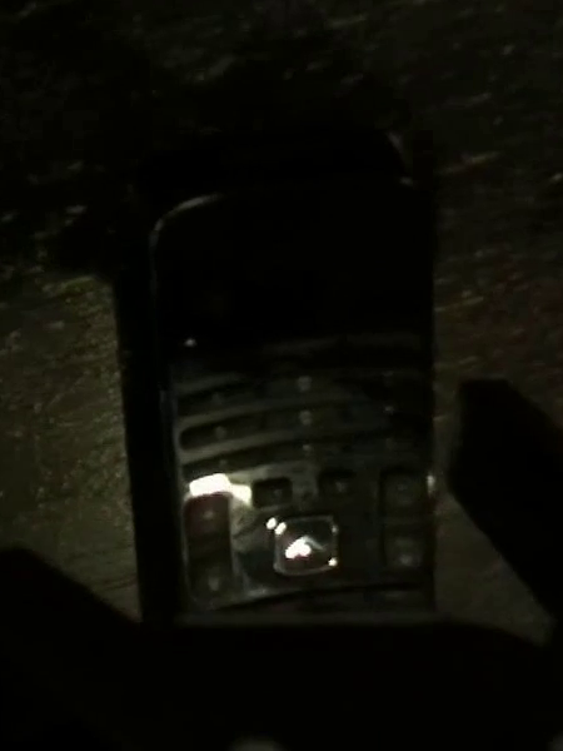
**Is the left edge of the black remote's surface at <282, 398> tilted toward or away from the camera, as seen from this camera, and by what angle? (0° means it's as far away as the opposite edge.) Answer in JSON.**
{"direction": "toward", "degrees": 13}

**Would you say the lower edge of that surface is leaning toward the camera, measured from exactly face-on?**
No.

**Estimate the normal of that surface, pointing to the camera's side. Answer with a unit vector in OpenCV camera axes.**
[0.22, 0.29, -0.93]

